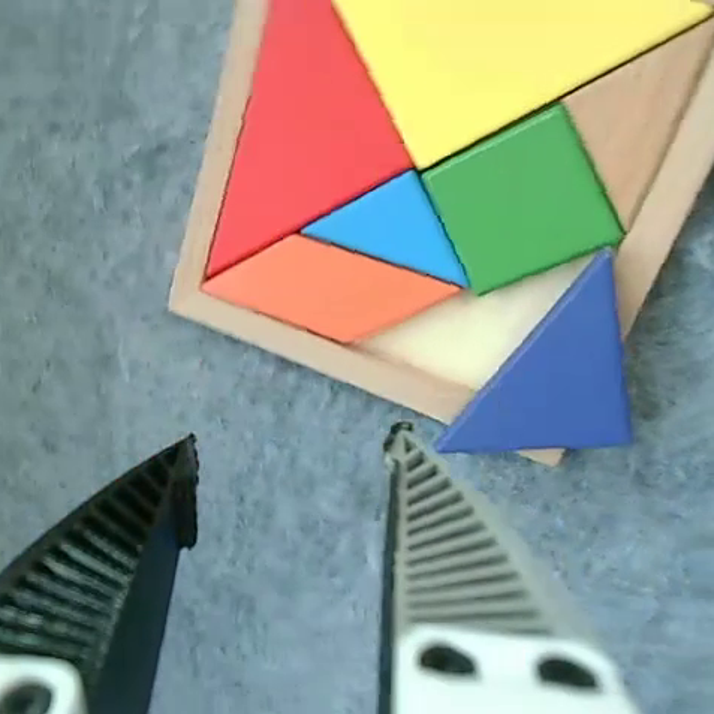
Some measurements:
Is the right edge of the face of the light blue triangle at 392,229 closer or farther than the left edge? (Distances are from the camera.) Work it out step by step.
Normal (right, down, forward): (-0.23, 0.26, -0.94)
Result: Closer
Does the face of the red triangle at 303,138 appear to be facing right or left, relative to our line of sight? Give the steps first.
Normal (right, down, forward): (-0.25, 0.24, -0.94)
Result: Left
